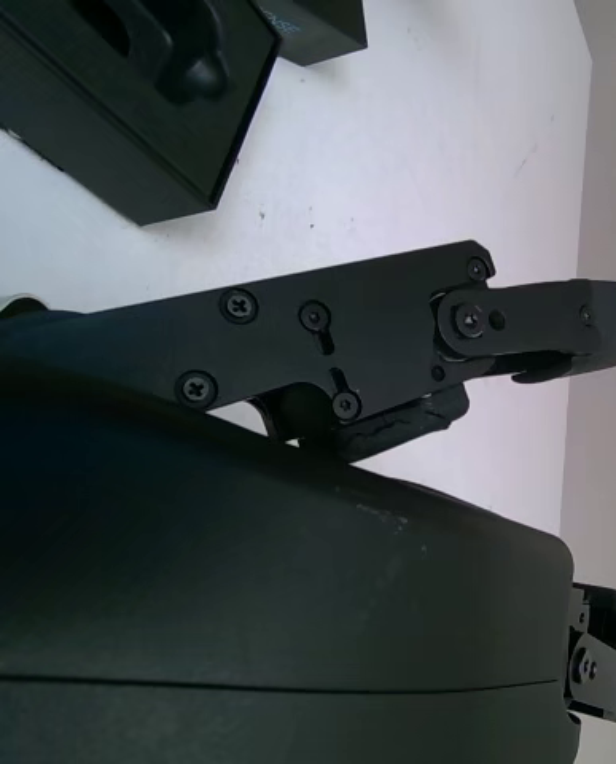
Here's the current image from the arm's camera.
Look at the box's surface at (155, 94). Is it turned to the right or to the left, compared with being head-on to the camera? Right.
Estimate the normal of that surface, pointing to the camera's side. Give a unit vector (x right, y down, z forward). x=0.72, y=0.07, z=-0.69
